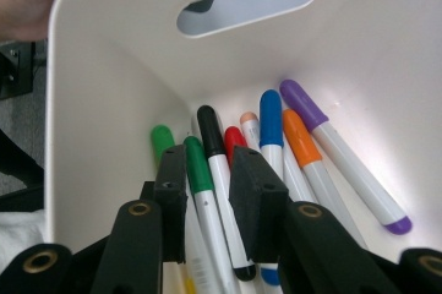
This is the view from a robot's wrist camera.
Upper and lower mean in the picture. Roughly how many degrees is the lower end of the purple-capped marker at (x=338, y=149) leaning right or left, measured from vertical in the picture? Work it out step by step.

Ends: lower (x=405, y=232); upper (x=283, y=81)
Result: right by 39°

